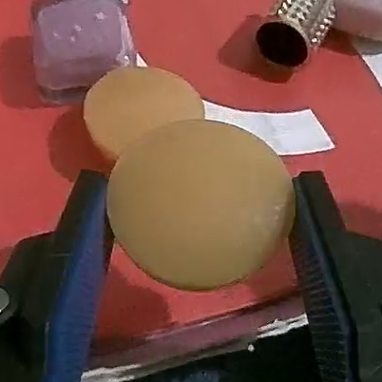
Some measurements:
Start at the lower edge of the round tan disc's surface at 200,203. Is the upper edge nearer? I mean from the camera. Nope.
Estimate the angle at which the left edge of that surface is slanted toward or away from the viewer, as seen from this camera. Toward by 6°.
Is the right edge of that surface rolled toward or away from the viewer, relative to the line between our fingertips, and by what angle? Away by 5°.
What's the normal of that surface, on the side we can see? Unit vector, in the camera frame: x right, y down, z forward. [0.09, -0.39, -0.92]
